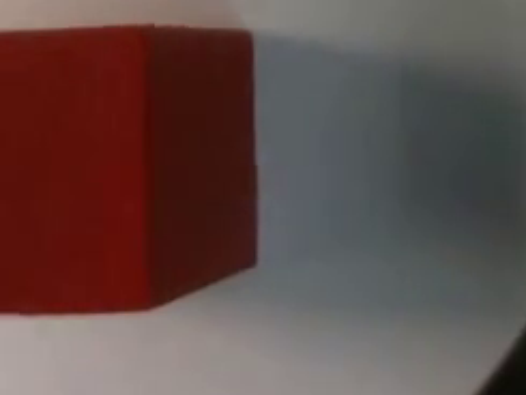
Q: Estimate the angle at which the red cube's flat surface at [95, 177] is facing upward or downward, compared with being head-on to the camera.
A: downward by 4°
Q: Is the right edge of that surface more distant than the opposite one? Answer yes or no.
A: no
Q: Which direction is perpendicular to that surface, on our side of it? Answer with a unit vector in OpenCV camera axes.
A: x=-0.33, y=0.08, z=-0.94
